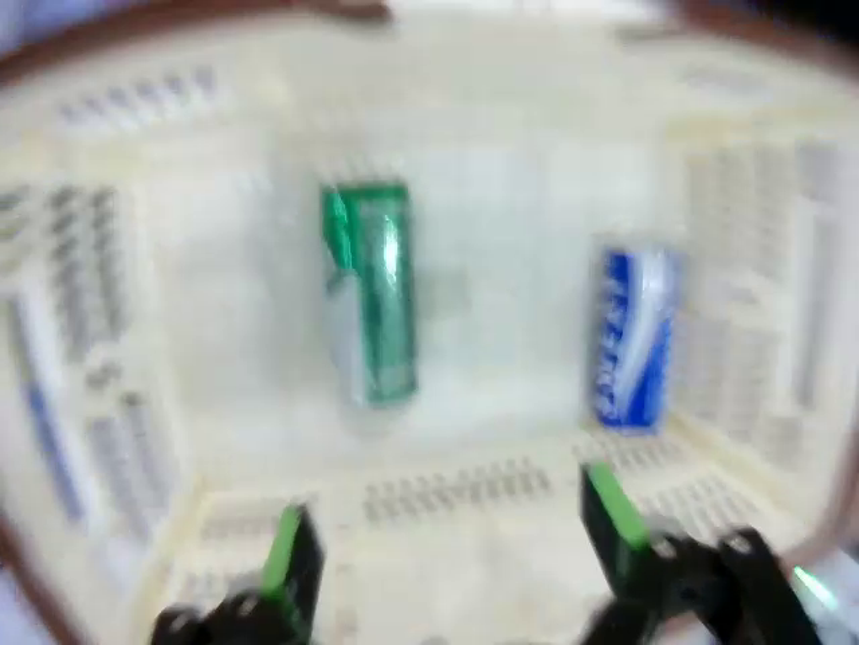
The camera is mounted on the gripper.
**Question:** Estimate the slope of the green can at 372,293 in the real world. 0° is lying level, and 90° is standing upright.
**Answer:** 1°

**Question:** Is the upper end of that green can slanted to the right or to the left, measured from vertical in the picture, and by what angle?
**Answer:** left by 3°

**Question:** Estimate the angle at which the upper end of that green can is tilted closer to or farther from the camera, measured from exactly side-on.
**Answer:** closer by 12°

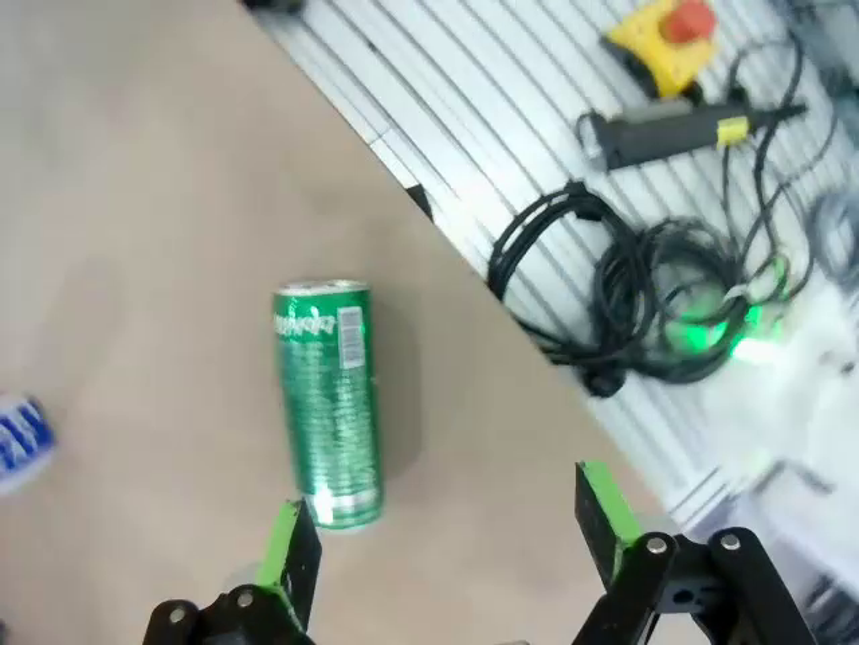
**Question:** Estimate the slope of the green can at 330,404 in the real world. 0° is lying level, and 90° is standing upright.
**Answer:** 2°

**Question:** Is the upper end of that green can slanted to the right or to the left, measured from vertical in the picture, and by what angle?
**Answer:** left by 6°

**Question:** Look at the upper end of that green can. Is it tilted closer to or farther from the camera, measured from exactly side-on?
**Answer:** closer

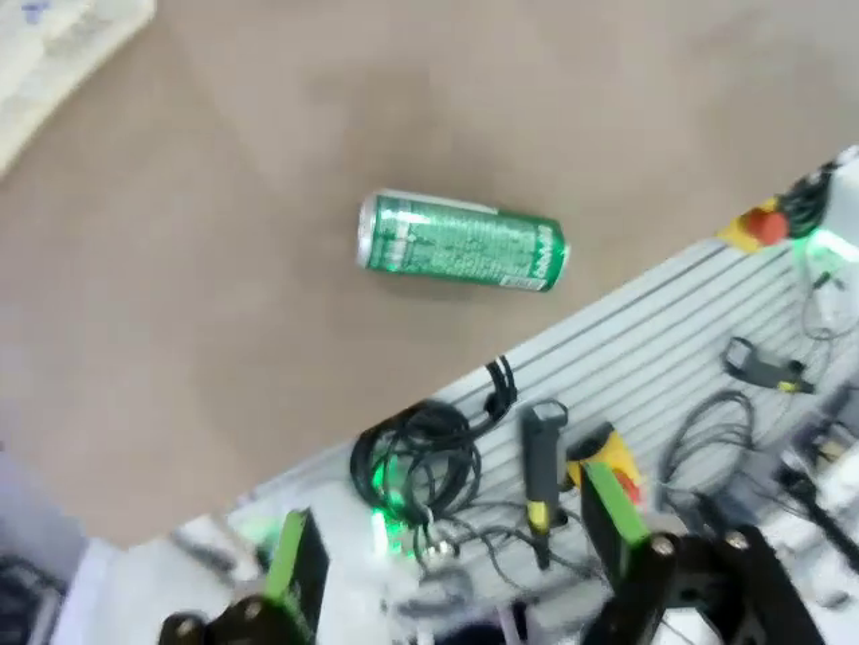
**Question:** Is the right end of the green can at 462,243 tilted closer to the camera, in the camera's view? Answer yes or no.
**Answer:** no

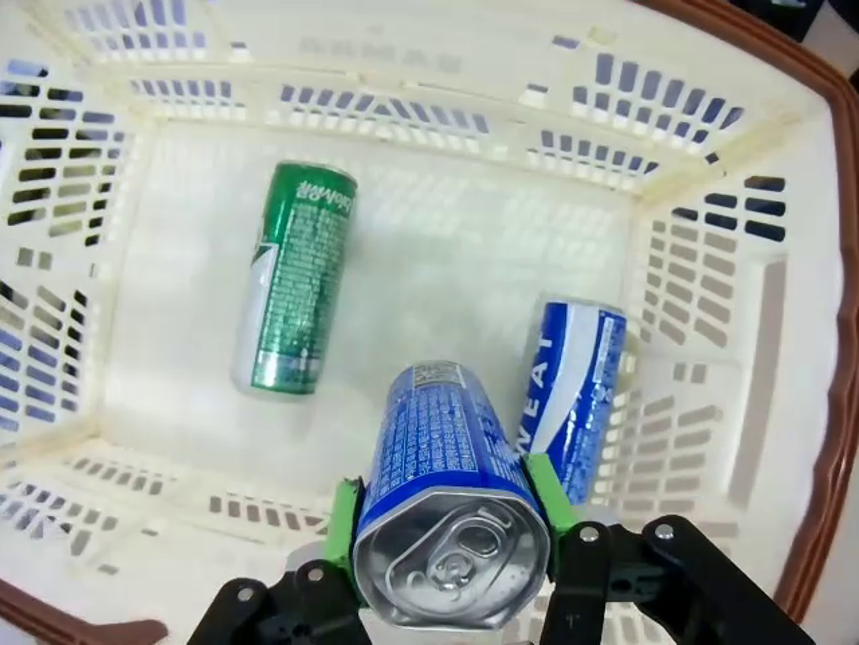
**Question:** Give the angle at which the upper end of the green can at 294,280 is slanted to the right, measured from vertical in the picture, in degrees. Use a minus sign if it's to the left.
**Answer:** 11

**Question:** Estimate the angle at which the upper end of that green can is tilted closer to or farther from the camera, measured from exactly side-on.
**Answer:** farther by 3°

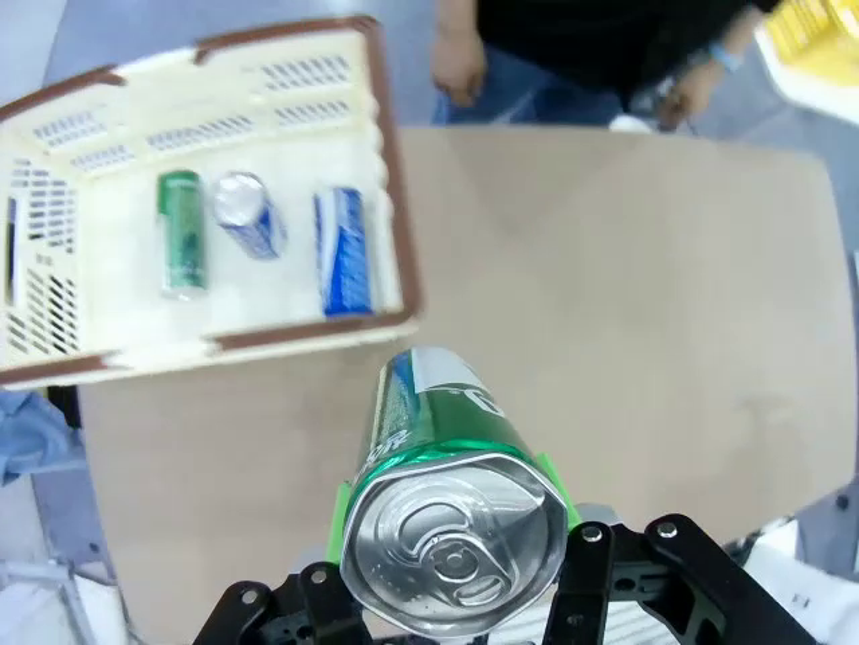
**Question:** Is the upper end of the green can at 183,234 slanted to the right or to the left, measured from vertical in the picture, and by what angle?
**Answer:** left by 4°

